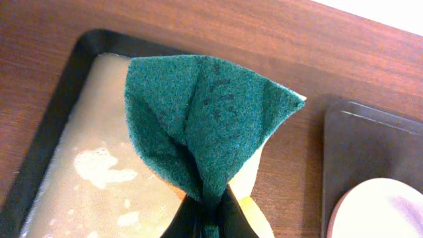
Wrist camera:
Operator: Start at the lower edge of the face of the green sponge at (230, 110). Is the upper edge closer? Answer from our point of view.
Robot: No
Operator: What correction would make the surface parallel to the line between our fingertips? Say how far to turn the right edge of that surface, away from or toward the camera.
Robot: Turn it 1 deg away from the camera
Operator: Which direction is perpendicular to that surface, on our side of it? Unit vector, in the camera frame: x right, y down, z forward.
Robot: x=-0.02, y=-0.12, z=-0.99
